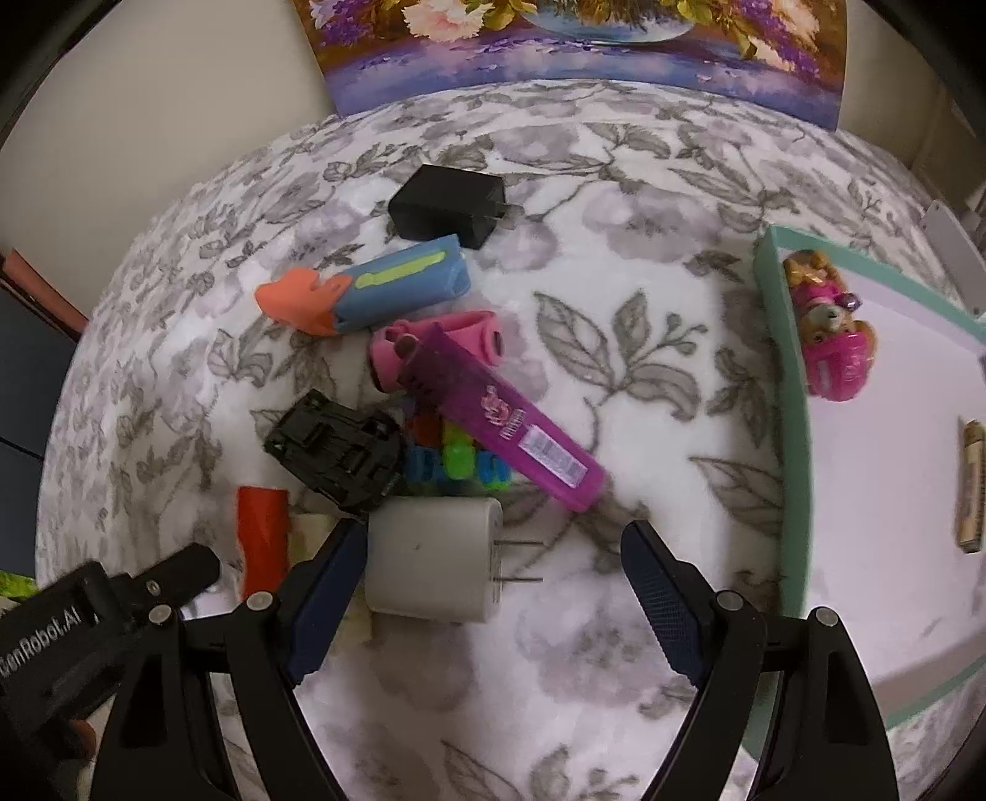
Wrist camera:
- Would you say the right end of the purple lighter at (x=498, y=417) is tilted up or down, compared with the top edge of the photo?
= Down
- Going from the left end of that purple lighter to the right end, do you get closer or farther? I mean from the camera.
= Farther
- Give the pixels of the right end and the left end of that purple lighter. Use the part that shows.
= (x=597, y=497) and (x=400, y=338)
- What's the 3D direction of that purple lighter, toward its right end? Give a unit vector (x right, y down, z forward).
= x=0.72, y=0.60, z=0.34
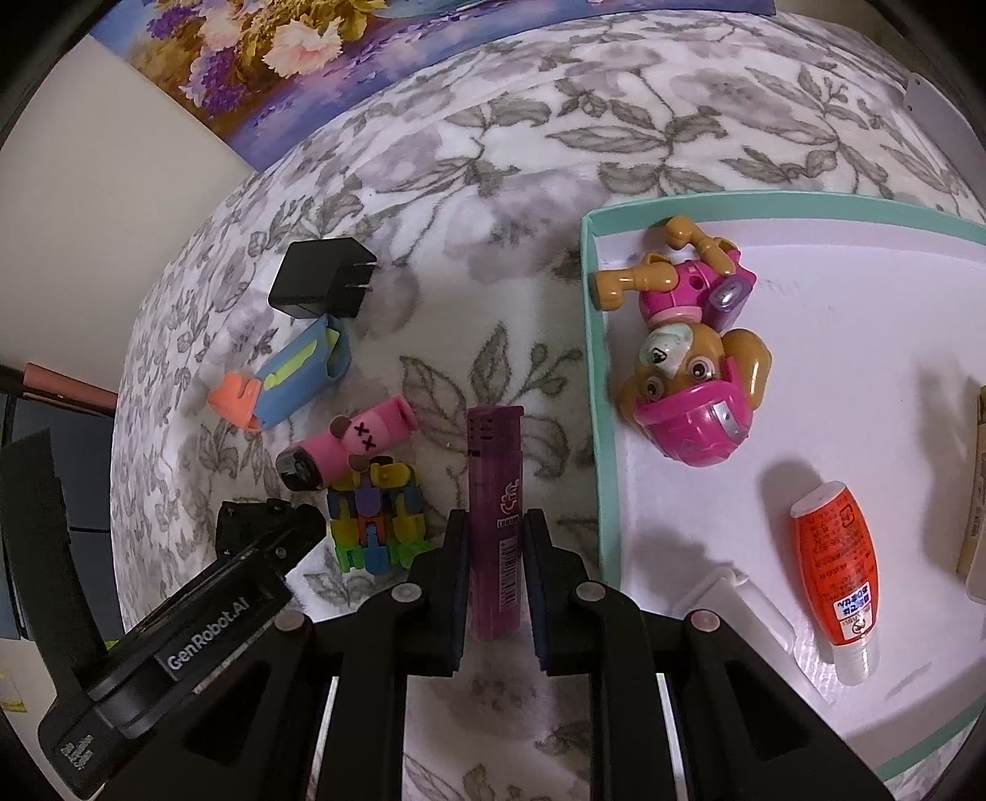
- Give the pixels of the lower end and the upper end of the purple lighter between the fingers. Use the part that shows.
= (x=498, y=640) and (x=491, y=405)
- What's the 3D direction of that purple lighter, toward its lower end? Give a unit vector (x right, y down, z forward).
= x=0.03, y=1.00, z=0.00
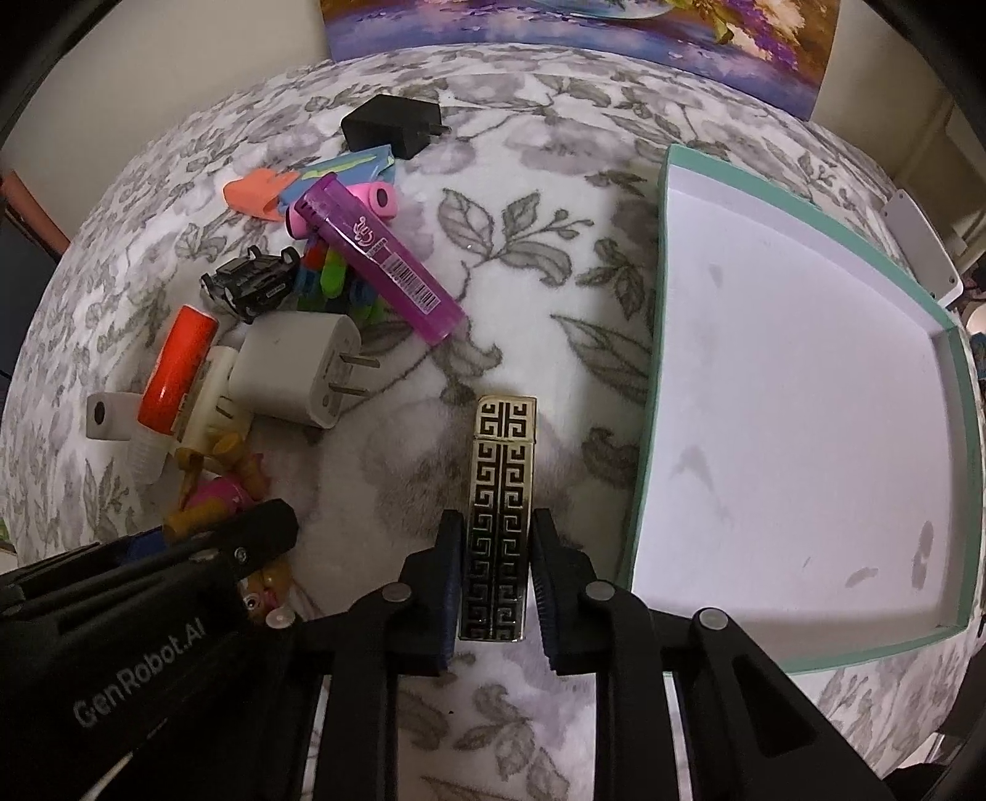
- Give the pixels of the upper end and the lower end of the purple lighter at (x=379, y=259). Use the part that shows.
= (x=310, y=187) and (x=448, y=334)
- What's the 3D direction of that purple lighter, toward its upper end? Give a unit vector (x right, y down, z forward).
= x=-0.60, y=-0.66, z=-0.45
